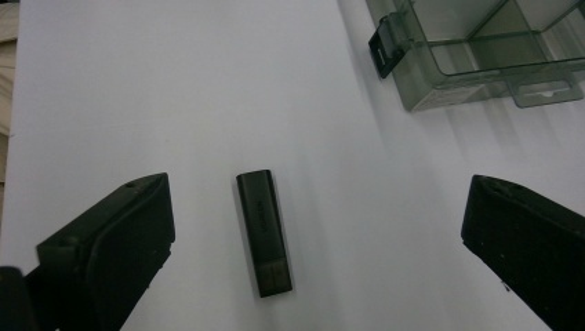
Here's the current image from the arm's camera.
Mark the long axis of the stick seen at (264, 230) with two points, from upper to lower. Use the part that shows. (252, 171) and (276, 294)
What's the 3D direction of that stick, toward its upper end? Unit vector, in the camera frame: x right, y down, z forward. x=-0.22, y=-0.95, z=0.24
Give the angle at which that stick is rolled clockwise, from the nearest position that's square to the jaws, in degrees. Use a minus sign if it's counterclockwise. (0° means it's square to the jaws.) -15
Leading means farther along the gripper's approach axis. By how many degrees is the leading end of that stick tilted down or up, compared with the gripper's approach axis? 57 degrees up
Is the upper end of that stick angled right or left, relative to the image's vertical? left
